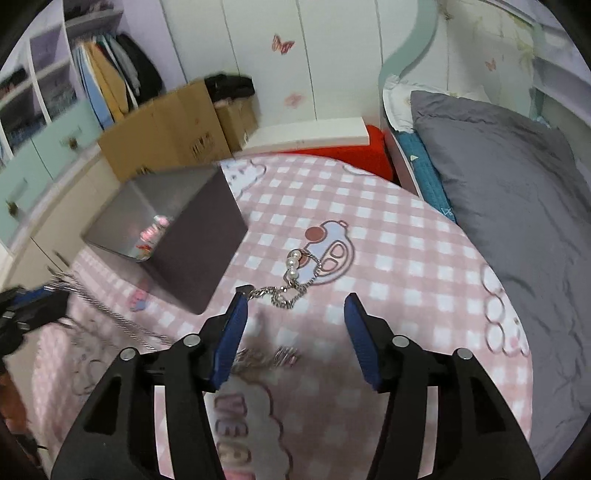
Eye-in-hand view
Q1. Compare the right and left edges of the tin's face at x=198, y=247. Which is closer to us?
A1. Left.

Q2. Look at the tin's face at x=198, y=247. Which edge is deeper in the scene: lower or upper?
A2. Lower.

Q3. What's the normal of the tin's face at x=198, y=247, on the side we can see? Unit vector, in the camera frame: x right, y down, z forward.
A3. (0.93, 0.11, -0.35)

